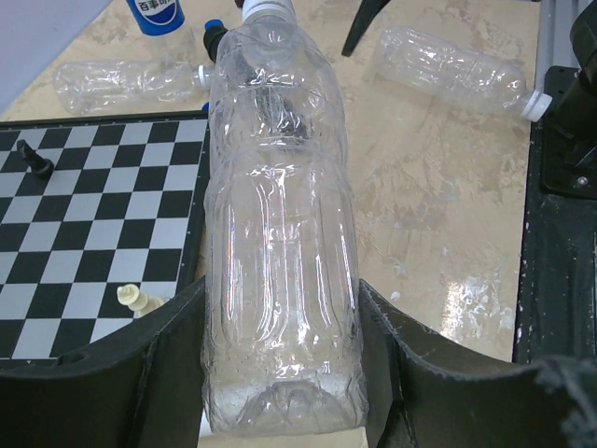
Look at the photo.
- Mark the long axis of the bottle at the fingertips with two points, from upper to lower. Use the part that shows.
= 271,0 and 290,435
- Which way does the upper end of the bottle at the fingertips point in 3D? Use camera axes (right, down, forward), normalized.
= x=-0.06, y=-0.92, z=0.39
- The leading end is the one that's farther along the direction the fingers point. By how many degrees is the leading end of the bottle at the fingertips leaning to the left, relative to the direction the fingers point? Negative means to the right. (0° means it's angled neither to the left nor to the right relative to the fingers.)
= 4
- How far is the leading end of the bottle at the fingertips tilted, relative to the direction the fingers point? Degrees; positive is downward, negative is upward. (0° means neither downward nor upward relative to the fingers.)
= -19
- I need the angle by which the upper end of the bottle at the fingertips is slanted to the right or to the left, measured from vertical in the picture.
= 2 degrees left
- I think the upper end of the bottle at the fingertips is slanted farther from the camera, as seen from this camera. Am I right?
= yes
